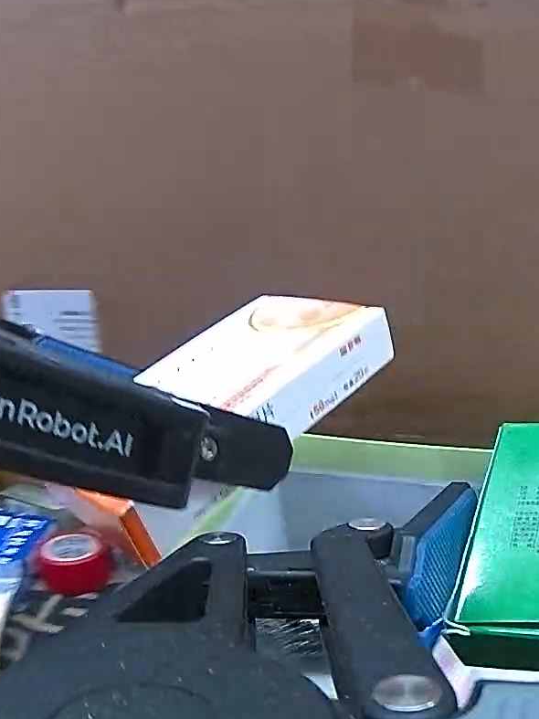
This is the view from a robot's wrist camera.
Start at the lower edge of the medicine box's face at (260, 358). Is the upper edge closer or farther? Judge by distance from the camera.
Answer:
farther
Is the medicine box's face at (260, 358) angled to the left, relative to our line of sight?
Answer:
yes
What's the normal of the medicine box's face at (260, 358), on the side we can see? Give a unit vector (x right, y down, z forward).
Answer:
(-0.22, -0.88, -0.42)
